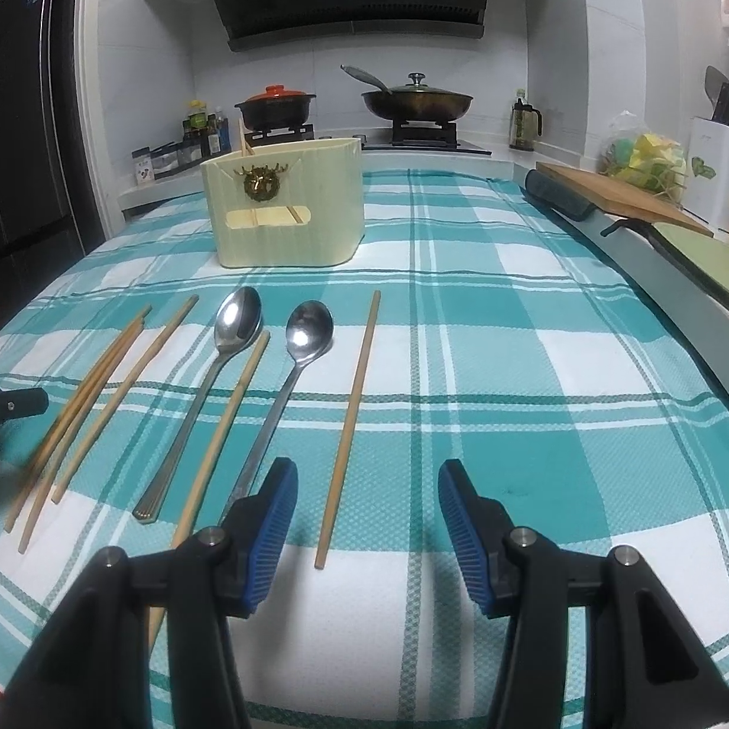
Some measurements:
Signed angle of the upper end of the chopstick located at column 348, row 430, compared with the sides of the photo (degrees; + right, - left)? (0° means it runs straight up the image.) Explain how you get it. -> Ends: upper column 378, row 290; lower column 318, row 569
Result: 12
